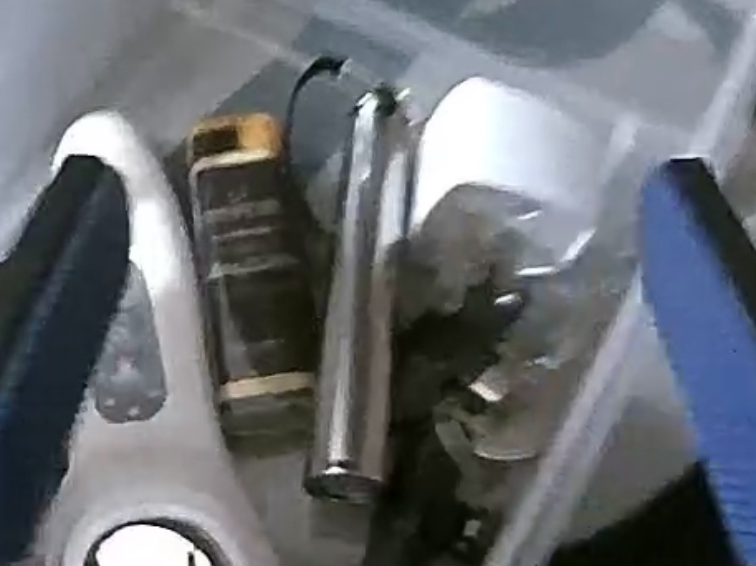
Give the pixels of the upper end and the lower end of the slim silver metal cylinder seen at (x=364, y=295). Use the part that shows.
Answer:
(x=385, y=87) and (x=343, y=501)
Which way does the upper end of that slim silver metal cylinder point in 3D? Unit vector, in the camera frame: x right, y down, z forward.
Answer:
(0.07, -0.83, 0.55)
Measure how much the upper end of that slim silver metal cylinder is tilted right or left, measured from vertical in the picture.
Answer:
Right by 6 degrees.
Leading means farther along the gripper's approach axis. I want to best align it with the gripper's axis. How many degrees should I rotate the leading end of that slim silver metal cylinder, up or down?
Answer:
Turn it down by 22 degrees.
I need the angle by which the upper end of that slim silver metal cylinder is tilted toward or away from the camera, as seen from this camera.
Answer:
Away by 34 degrees.
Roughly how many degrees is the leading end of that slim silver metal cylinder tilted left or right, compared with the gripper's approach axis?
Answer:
Right by 5 degrees.
